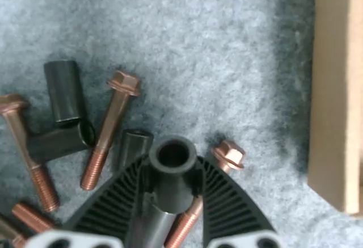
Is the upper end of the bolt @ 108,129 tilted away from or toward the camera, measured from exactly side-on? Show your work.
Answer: Ends: upper 129,74; lower 86,189
Axis, lower to upper (right, down, forward): [0.39, -0.88, -0.26]
Result: toward
